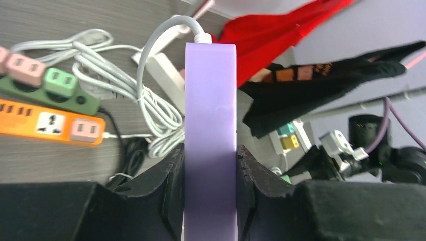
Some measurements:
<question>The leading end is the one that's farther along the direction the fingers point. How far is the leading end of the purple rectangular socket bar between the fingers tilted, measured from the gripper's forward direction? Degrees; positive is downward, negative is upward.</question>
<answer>-38</answer>
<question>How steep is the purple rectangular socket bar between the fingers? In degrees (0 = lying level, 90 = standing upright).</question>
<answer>14 degrees</answer>
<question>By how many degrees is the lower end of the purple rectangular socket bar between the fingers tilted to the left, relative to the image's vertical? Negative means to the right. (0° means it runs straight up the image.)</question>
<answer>0</answer>
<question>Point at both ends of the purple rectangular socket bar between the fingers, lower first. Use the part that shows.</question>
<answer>(210, 240) and (211, 43)</answer>
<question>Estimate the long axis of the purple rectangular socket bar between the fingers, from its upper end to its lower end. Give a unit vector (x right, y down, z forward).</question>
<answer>[-0.01, 1.00, -0.03]</answer>
